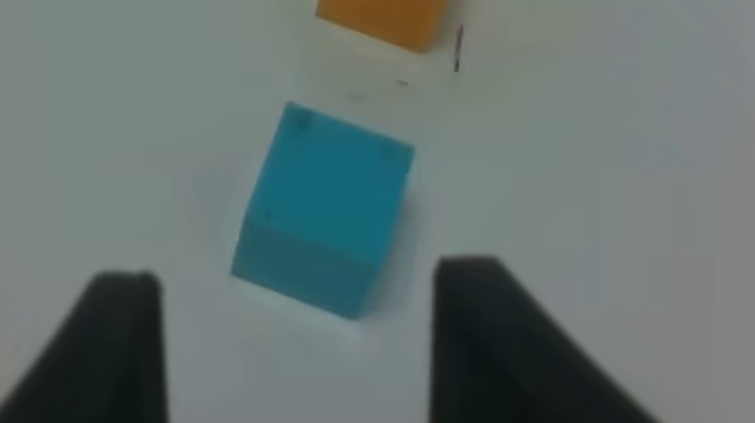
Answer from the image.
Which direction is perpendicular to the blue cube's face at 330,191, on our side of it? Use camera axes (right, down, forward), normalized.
x=0.21, y=-0.47, z=-0.86
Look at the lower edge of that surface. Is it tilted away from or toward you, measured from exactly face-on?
Toward
